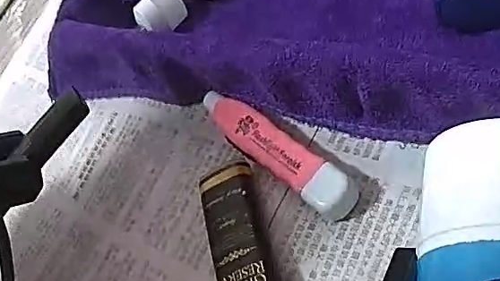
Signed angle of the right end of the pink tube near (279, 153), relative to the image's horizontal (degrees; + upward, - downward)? -37
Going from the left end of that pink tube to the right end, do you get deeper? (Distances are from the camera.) Nope.
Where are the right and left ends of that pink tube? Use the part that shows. (355, 209) and (206, 96)
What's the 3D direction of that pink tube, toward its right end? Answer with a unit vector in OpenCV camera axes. (0.56, 0.43, -0.71)
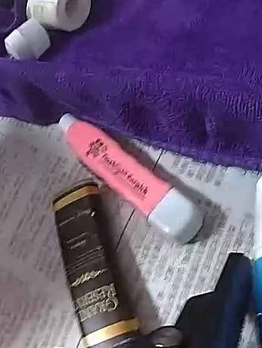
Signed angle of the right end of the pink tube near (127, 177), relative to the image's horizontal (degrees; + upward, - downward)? -40
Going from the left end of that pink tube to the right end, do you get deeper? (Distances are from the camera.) Nope.
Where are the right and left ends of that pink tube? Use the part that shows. (197, 232) and (61, 118)
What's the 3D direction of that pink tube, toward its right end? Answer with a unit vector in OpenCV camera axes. (0.62, 0.48, -0.62)
